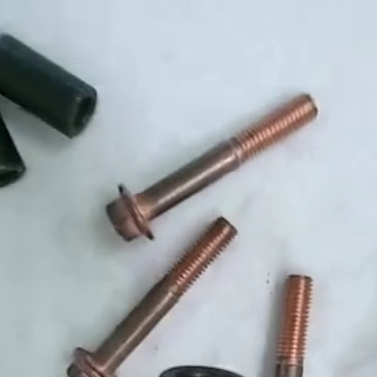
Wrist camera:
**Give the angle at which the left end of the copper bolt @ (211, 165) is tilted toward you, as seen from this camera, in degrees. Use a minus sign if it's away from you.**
-1

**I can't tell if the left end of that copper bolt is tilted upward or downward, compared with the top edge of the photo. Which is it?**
Downward.

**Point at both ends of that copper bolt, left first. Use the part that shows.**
(114, 226) and (313, 101)

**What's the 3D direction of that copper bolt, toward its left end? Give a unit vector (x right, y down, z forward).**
[-0.85, 0.52, 0.06]

